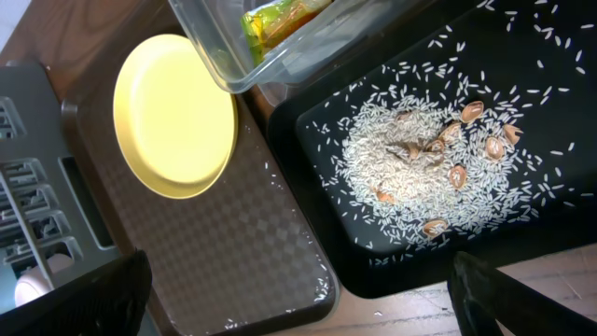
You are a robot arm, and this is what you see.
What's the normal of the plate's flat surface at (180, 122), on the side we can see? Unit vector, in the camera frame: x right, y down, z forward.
(-0.39, 0.17, -0.91)
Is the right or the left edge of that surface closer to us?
right
